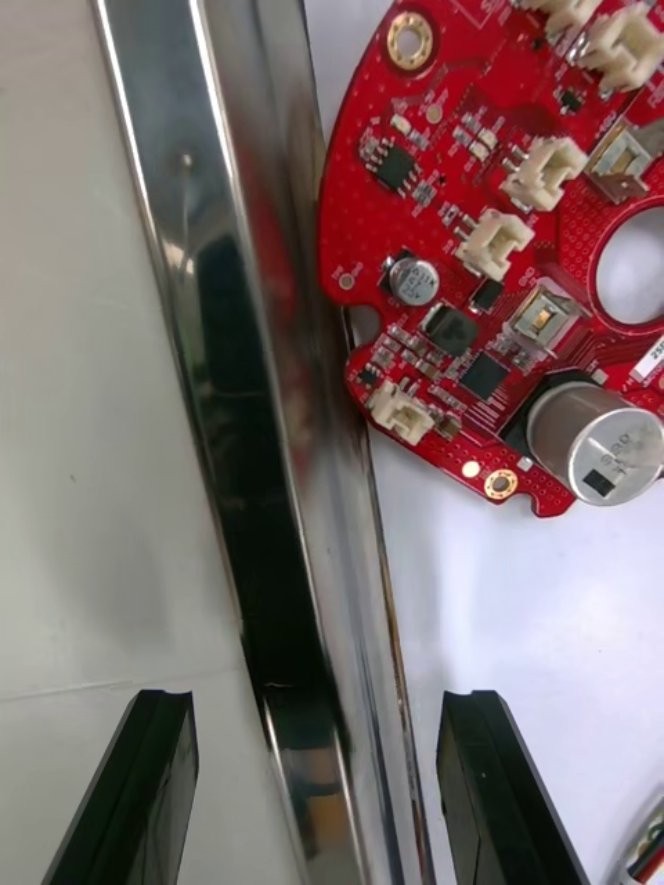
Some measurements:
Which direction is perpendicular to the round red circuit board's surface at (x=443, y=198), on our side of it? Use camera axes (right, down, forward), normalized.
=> (0.12, 0.39, -0.91)
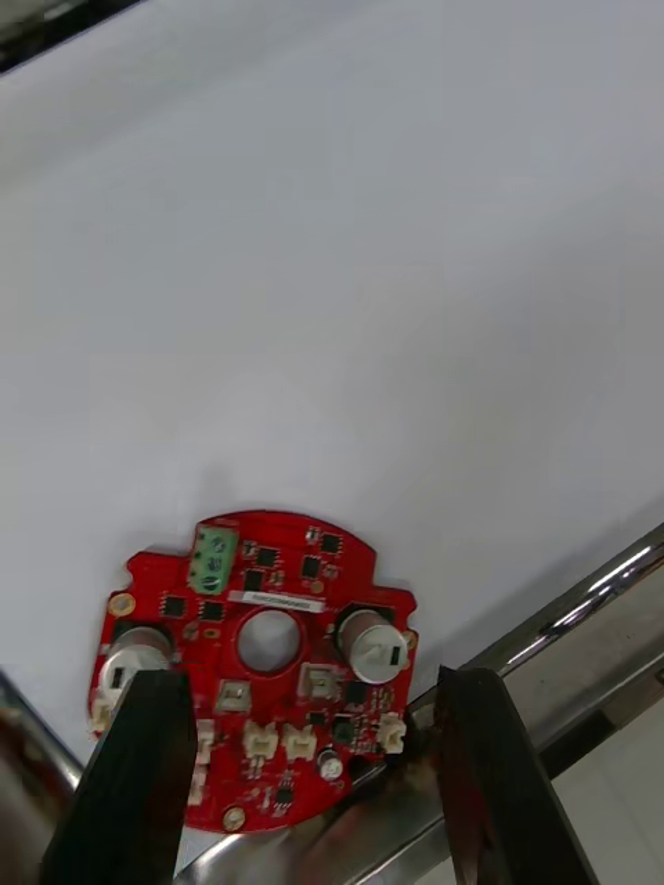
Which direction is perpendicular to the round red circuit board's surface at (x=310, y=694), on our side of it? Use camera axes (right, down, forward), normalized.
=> (0.26, -0.01, -0.97)
